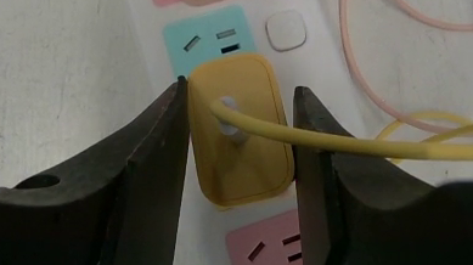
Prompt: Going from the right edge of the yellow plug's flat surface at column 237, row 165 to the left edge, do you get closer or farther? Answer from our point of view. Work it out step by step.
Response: Normal (right, down, forward): x=-0.19, y=-0.06, z=-0.98
Result: Farther.

